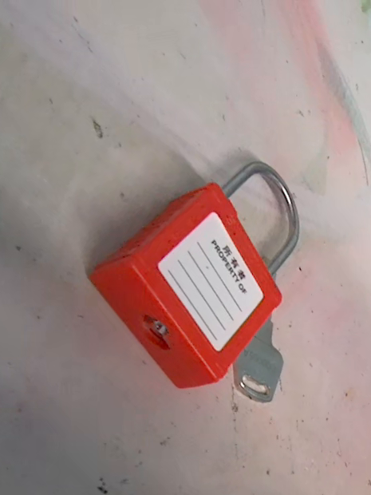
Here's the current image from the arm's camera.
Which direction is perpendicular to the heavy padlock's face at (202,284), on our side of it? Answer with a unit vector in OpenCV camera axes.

(0.61, -0.26, -0.75)

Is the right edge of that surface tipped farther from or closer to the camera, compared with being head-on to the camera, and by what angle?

Farther by 40°.

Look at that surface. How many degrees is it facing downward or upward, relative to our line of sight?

Up by 17°.

